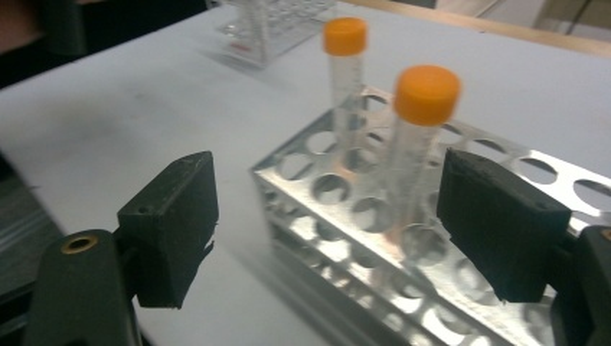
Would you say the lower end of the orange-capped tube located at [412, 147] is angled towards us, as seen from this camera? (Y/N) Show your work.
Ends: lower [392, 224]; upper [433, 65]
Axis, upper to lower (right, down, forward): x=0.07, y=0.65, z=0.76
Result: N
